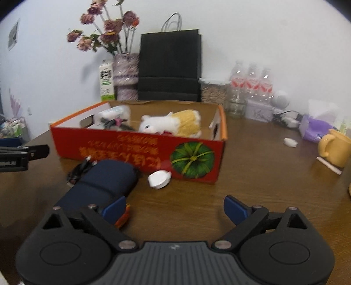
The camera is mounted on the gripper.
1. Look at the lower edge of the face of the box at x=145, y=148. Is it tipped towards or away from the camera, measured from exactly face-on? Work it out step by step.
Normal (right, down, forward): [-0.22, 0.45, -0.86]
Result: away from the camera
